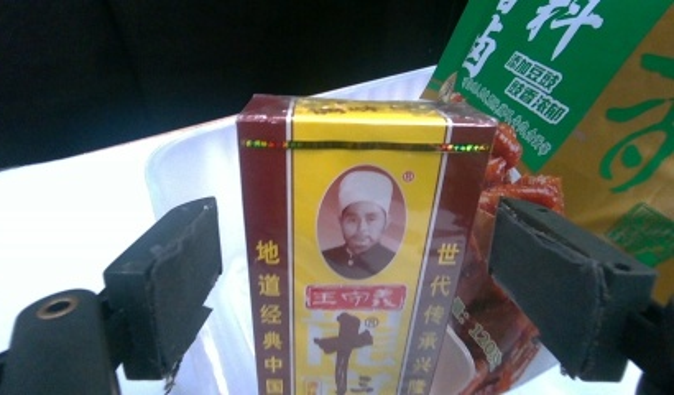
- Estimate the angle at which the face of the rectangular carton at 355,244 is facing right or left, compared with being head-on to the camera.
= right by 6 degrees
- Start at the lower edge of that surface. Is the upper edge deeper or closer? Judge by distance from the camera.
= closer
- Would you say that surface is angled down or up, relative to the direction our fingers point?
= down
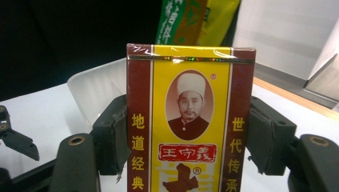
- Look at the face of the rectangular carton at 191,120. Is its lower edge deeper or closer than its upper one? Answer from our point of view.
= deeper
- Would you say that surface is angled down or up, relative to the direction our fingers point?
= up
